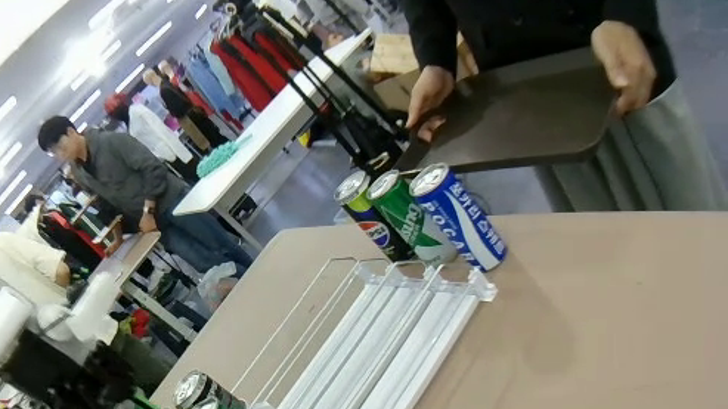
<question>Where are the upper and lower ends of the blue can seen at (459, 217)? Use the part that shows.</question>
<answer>(421, 171) and (497, 265)</answer>
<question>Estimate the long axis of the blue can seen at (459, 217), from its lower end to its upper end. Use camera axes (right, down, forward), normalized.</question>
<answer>[-0.65, -0.67, -0.35]</answer>
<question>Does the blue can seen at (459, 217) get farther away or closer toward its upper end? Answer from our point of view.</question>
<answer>Closer.</answer>
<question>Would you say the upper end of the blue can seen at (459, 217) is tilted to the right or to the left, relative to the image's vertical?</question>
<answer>Left.</answer>
